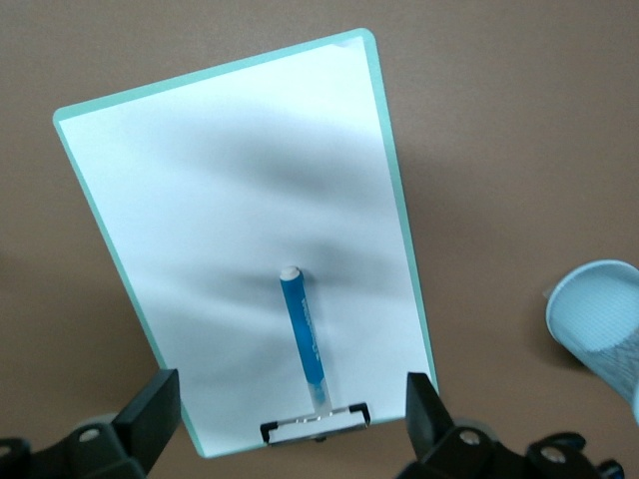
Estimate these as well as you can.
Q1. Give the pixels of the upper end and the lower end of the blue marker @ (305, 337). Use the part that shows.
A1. (288, 267) and (323, 413)

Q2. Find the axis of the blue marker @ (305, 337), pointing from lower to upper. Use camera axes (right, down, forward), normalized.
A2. [-0.18, -0.91, -0.37]

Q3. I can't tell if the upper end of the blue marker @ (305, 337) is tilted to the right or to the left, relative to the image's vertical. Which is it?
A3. Left.

